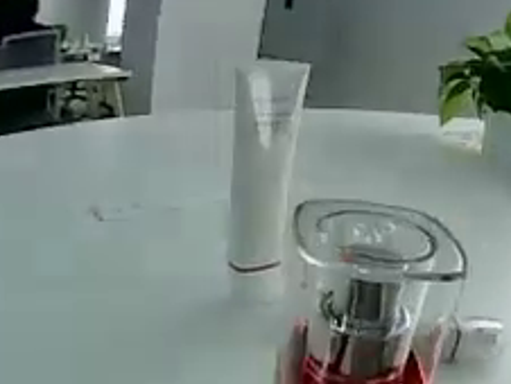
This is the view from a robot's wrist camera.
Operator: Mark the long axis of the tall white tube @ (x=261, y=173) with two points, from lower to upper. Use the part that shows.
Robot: (x=249, y=287) and (x=277, y=61)
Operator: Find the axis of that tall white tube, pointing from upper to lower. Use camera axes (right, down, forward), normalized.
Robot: (-0.10, 0.96, 0.27)
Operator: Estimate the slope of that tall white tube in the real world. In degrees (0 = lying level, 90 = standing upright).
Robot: 87°.
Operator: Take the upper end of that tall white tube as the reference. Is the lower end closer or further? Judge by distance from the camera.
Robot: Further.
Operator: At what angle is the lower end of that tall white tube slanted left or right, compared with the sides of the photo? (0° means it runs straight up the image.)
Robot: 7° left.
